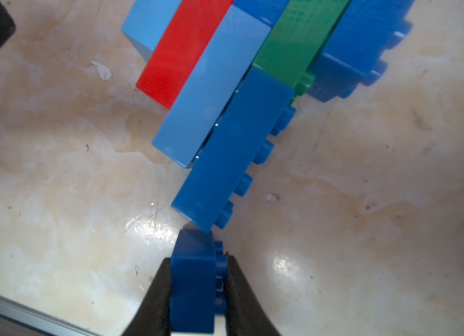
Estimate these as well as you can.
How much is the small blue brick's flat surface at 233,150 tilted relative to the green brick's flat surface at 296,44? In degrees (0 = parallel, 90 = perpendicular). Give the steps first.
Normal (right, down, forward): (0.04, 0.01, -1.00)
Other normal: (0.04, 0.00, -1.00)
Result: 1 degree
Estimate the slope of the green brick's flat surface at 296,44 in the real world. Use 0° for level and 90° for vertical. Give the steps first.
Normal (right, down, forward): (0.04, 0.00, -1.00)
Up: (0.04, 0.01, -1.00)
Result: 1 degree
